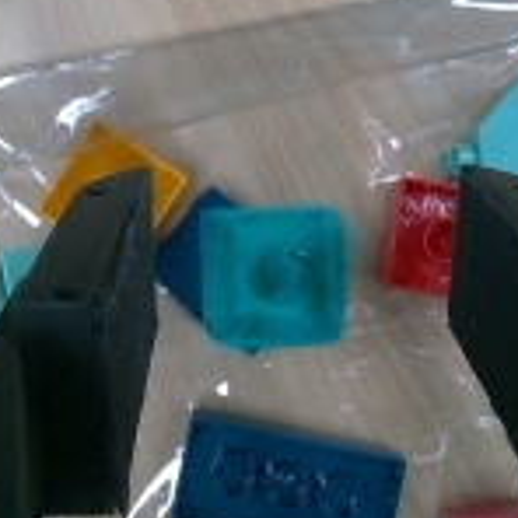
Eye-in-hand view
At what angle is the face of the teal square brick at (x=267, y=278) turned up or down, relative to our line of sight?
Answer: down by 7°
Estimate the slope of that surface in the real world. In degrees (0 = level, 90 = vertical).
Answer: 3°
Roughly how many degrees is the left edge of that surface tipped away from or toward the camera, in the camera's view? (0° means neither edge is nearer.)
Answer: toward by 2°
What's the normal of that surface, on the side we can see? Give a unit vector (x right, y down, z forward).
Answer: x=0.03, y=0.10, z=-0.99
